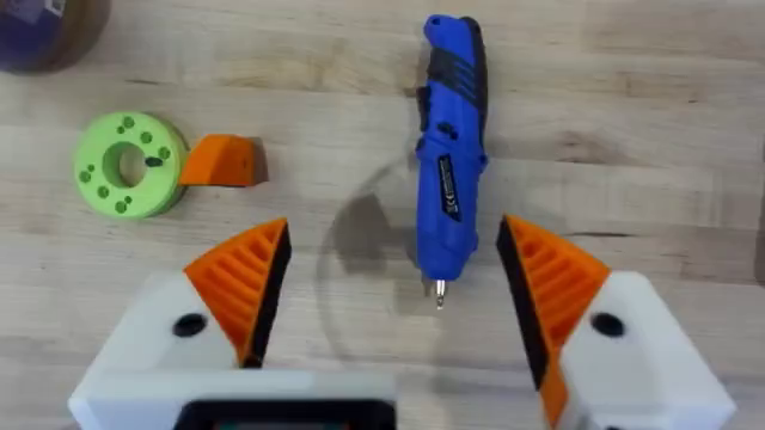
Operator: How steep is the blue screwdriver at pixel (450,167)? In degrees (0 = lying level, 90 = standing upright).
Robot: 3°
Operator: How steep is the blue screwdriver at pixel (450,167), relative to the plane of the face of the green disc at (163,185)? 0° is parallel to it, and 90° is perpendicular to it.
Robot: 2°
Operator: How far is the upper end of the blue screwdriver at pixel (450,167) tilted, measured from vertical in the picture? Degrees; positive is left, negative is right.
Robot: -5
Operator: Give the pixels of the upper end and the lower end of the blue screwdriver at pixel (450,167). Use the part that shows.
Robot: (462,16) and (439,308)
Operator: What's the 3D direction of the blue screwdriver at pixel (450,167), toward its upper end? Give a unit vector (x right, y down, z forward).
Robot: [0.08, -1.00, -0.01]
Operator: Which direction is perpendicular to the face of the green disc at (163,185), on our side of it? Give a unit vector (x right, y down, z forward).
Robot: [-0.05, 0.05, -1.00]
